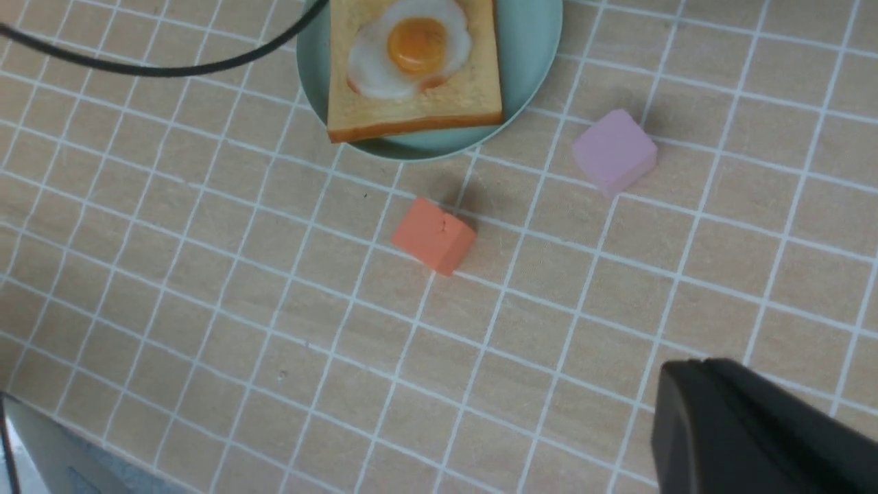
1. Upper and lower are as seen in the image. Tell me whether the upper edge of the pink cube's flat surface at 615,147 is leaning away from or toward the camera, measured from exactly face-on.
Away
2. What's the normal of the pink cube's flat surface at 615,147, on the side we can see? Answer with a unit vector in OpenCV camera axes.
[-0.29, -0.17, -0.94]
